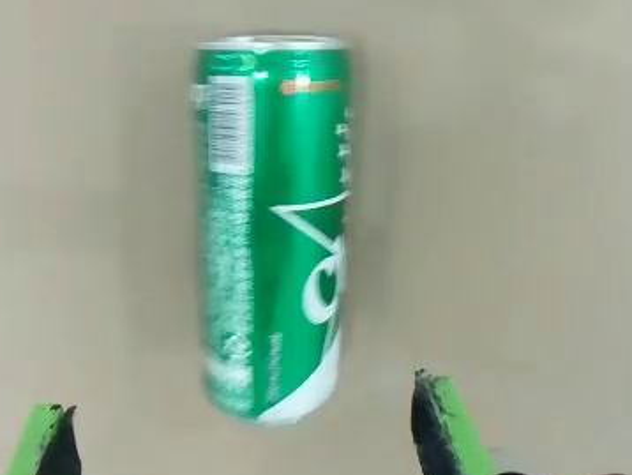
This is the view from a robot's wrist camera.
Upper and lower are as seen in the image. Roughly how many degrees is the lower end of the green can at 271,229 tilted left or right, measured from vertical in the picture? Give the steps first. Ends: lower 273,422; upper 268,35
Result: Right by 1 degree
